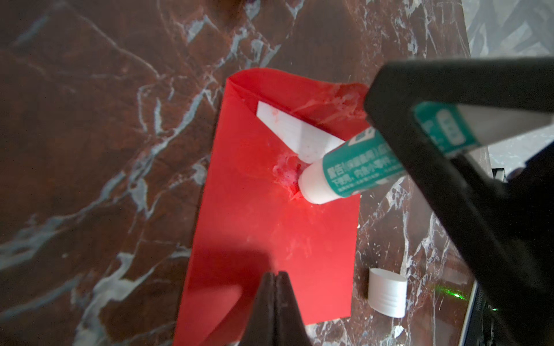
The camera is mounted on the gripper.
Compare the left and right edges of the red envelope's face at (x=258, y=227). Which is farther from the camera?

Right

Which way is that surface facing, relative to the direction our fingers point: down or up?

Up

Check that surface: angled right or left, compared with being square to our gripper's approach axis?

Right

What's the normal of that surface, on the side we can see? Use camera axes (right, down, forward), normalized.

[0.54, -0.01, -0.84]

